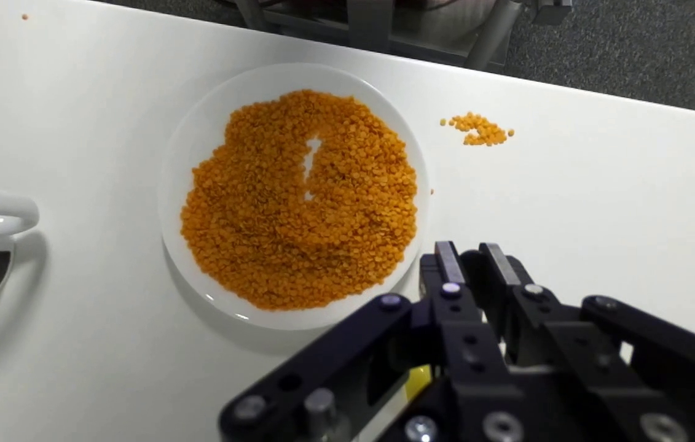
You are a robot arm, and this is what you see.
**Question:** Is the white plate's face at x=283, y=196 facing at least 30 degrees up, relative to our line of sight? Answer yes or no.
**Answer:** no

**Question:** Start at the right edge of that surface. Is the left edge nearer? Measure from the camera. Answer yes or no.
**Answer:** no

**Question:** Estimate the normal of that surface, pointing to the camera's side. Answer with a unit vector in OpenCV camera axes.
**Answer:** [-0.16, -0.17, -0.97]

